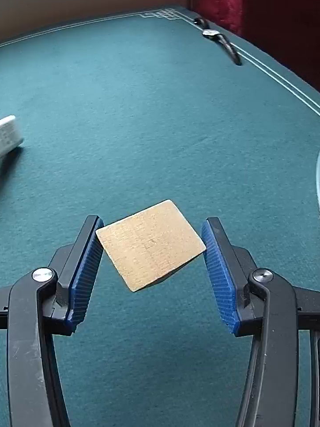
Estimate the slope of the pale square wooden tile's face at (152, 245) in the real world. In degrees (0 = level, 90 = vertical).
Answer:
6°.
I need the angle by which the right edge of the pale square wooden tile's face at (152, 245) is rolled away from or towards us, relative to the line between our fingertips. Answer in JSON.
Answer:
{"direction": "away", "degrees": 5}
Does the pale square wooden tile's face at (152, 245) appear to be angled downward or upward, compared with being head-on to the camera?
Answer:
Up.
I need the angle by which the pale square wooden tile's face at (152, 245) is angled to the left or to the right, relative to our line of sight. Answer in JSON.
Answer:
{"direction": "right", "degrees": 6}
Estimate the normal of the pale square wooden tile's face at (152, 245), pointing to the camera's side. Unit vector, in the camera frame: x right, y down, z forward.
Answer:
[0.12, -0.51, -0.85]
